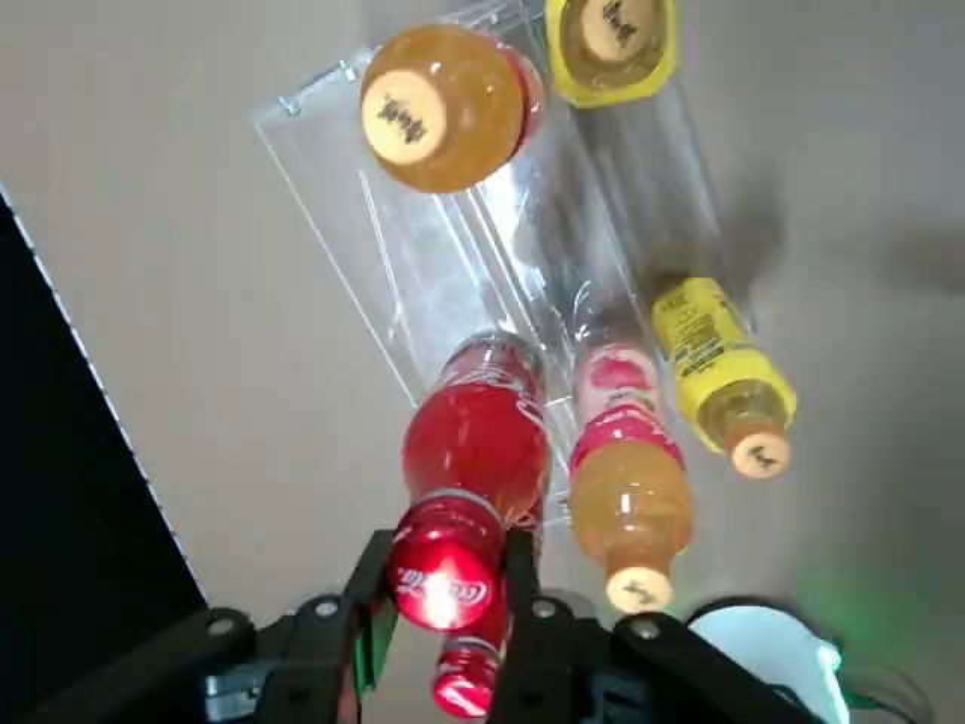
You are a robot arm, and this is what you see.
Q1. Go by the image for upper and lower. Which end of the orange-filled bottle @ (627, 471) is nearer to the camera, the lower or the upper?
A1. Lower

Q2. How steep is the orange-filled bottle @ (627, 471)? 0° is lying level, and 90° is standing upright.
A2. 83 degrees

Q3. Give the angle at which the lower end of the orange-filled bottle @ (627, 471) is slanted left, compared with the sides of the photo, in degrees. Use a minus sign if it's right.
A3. -6

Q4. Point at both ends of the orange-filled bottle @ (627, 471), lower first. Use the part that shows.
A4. (640, 612) and (614, 340)

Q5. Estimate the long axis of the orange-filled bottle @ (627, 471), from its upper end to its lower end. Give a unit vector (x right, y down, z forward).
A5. (-0.14, 0.53, -0.84)

